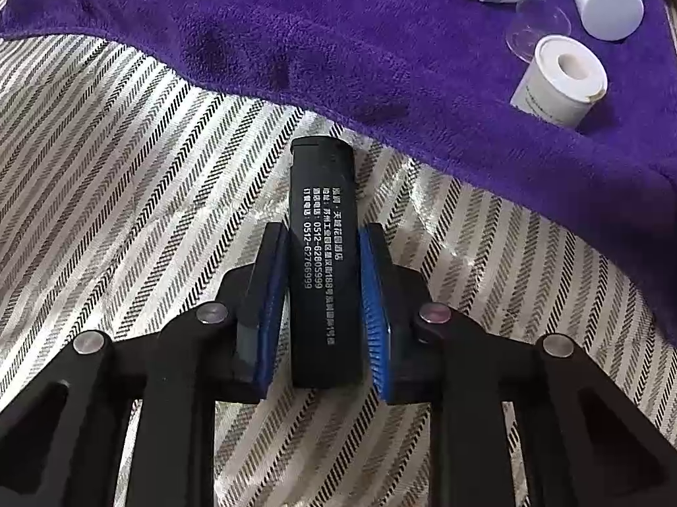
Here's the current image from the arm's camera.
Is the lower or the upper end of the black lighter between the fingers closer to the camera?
Lower

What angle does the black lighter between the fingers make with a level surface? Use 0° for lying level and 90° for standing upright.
4°

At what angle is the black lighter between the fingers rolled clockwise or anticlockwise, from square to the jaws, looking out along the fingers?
Anticlockwise by 5°

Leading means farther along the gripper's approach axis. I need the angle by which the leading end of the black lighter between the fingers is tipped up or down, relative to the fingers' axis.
Up by 47°

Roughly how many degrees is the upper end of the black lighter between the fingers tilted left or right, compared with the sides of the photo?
Left by 4°

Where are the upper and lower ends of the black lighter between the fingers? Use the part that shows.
(315, 136) and (332, 389)

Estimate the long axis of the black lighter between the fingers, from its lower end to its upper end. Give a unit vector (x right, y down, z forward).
(-0.07, -0.98, 0.18)

